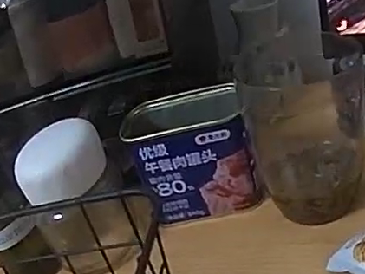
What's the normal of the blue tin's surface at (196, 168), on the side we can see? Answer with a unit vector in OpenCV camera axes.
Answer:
x=-0.11, y=0.56, z=-0.82
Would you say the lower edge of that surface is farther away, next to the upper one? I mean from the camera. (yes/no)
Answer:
Yes.
